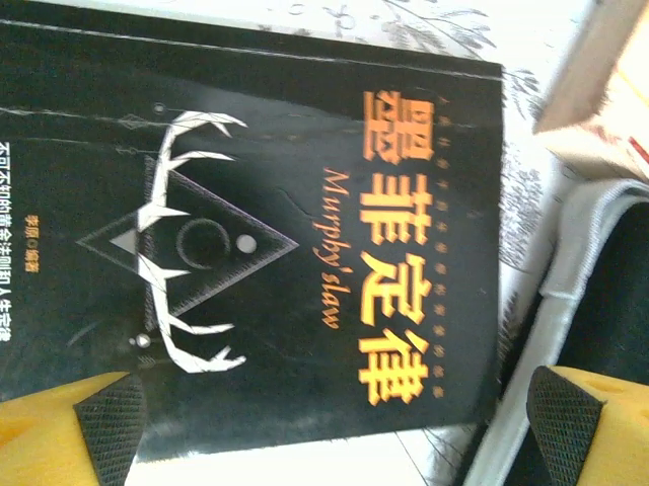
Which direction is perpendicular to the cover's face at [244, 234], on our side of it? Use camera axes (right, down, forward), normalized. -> (0.24, 0.03, -0.97)
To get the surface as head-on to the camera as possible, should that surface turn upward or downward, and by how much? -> Turn it upward by 1°.
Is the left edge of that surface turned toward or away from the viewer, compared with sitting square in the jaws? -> Toward the viewer.
